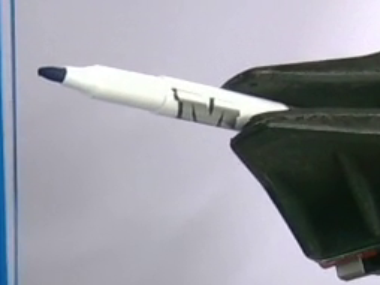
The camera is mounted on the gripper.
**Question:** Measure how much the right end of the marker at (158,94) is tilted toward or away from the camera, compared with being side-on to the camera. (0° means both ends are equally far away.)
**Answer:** away from the camera by 34°

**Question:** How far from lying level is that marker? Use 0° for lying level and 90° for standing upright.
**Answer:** 34°

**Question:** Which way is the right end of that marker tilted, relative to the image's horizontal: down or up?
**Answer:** down

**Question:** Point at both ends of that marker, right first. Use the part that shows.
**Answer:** (283,122) and (38,69)

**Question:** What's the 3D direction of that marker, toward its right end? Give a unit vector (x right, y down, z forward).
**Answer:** x=0.78, y=0.17, z=0.60

